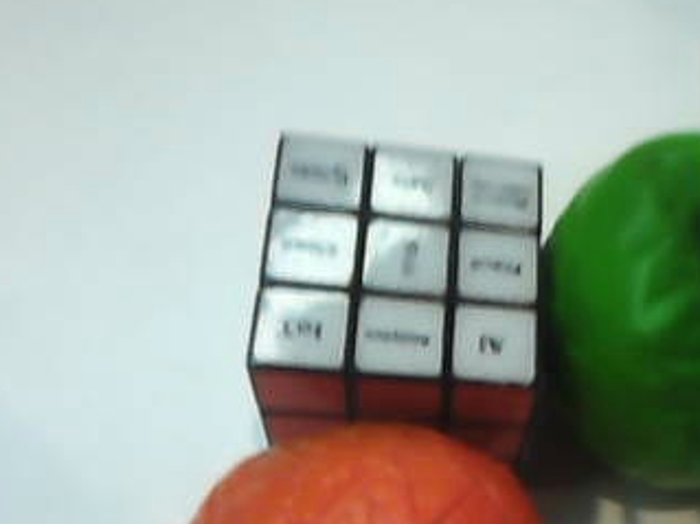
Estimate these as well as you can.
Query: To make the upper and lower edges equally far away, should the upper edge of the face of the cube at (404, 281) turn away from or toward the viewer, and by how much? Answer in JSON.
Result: {"turn": "toward", "degrees": 31}
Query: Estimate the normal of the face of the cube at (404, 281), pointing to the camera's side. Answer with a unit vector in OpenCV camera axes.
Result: [-0.01, -0.53, -0.85]
